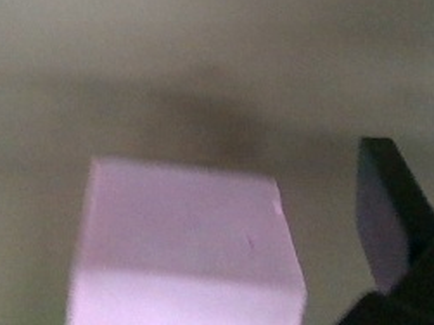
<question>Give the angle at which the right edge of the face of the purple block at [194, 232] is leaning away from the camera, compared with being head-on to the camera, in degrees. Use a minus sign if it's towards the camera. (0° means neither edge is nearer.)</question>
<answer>10</answer>
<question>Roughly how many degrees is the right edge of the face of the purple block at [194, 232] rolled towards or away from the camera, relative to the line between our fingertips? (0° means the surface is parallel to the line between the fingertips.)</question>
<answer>Away from the camera by 8 degrees.</answer>
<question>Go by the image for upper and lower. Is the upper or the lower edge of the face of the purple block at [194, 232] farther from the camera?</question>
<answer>The upper edge.</answer>
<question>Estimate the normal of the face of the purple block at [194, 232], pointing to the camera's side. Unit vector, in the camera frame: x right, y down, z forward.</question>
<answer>x=0.13, y=-0.83, z=-0.54</answer>
